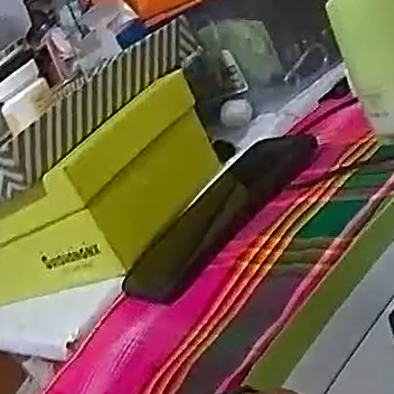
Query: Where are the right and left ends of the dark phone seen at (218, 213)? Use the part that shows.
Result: (309, 130) and (133, 302)
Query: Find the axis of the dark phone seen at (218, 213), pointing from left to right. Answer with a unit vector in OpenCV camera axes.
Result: x=0.72, y=-0.63, z=0.28
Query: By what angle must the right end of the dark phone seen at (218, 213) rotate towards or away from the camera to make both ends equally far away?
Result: Turn it towards the camera by 17 degrees
